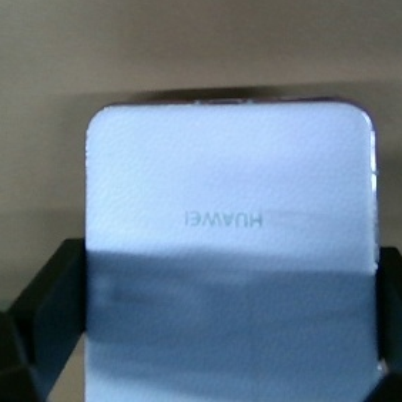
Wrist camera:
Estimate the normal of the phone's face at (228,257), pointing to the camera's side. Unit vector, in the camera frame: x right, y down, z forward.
x=-0.18, y=0.11, z=-0.98
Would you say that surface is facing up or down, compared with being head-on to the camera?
down
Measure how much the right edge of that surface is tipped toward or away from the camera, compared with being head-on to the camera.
toward by 8 deg
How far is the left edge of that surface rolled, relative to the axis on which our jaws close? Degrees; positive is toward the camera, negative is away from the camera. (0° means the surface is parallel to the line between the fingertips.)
-4
